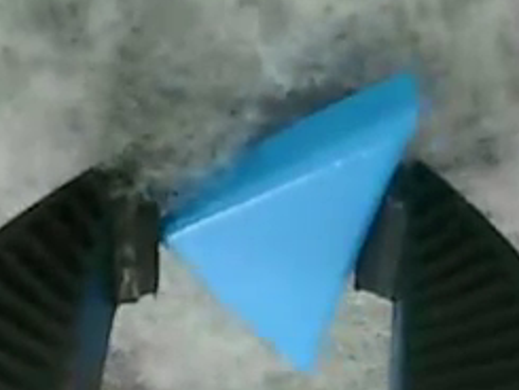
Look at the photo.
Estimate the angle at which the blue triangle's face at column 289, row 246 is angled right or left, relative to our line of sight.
2 degrees right
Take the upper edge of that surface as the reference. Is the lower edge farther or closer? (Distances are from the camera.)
farther
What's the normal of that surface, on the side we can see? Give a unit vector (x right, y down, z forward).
[0.00, 0.67, -0.74]
